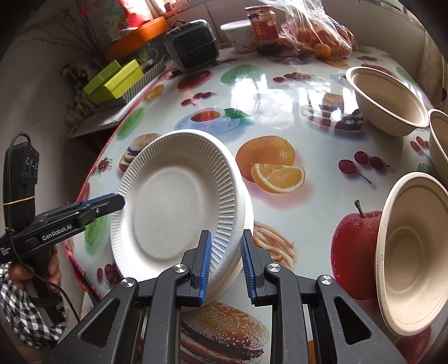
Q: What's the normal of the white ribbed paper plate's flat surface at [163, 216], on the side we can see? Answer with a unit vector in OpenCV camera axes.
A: x=-0.39, y=-0.39, z=-0.84
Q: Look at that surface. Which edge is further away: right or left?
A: Left
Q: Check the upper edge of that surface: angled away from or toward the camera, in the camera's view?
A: Away
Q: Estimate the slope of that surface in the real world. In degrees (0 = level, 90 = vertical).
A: 7°
